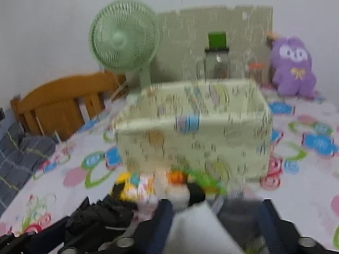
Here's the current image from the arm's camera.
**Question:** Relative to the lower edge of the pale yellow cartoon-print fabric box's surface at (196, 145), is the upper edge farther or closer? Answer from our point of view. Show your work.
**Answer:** Normal (right, down, forward): [-0.18, 0.48, -0.86]
Result: closer

